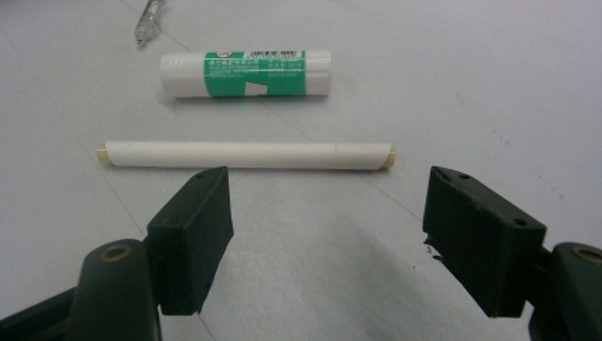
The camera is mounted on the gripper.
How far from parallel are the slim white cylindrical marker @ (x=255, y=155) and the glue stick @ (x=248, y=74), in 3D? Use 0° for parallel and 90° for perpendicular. 1°
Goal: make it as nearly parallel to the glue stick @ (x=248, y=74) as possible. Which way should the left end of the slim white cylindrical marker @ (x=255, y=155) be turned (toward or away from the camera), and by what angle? 0°
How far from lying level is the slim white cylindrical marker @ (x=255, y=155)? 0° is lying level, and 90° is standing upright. 0°
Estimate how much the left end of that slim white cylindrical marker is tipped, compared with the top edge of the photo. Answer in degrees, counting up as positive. 1
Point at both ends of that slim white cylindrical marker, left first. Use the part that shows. (x=97, y=154) and (x=395, y=157)
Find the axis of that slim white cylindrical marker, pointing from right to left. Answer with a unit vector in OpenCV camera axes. (-1.00, -0.01, 0.04)
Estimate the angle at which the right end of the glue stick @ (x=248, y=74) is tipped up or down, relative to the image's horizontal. Up by 1°
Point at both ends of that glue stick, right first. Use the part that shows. (x=330, y=73) and (x=160, y=77)
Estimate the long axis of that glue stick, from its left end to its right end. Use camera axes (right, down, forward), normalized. (1.00, -0.01, -0.04)
